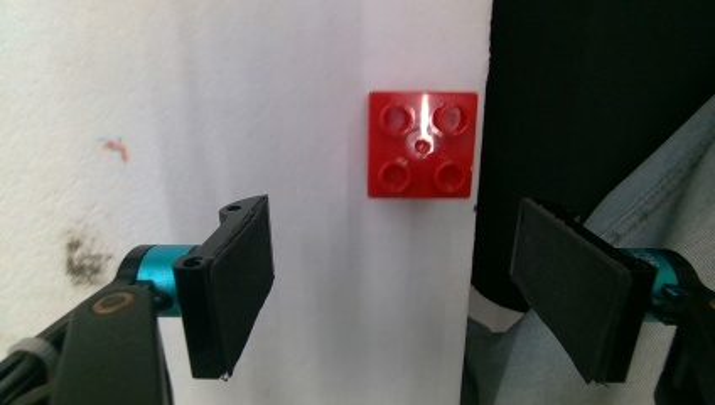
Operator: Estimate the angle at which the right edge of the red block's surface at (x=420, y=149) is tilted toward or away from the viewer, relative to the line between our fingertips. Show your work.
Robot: Normal (right, down, forward): [-0.04, 0.24, -0.97]
Line between the fingertips: [1.00, 0.01, 0.00]
Result: Toward by 2 degrees.
